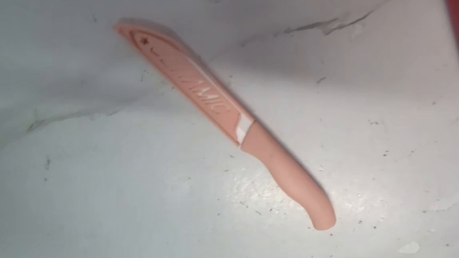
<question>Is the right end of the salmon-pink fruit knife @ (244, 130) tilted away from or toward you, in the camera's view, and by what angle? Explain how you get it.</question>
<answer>Ends: right (337, 221); left (126, 14)
Axis, left to right (right, down, forward): x=0.73, y=0.68, z=0.07
Result: away by 8 degrees</answer>
